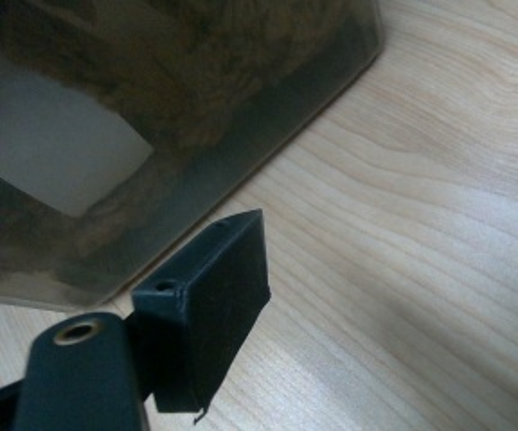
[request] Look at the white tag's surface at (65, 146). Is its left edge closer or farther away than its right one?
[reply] closer
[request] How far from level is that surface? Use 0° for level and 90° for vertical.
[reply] 86 deg
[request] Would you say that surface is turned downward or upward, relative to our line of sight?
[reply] downward
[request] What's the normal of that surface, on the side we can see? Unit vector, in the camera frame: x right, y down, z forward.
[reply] [0.52, 0.58, -0.63]
